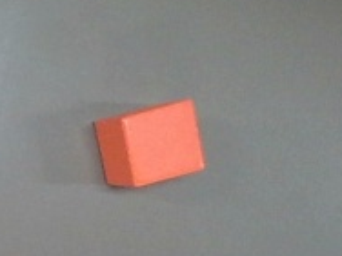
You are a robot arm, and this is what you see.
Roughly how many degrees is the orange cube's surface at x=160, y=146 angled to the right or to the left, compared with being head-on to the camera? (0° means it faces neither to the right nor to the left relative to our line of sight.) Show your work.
Normal (right, down, forward): x=0.45, y=-0.03, z=-0.89
Result: right by 26 degrees
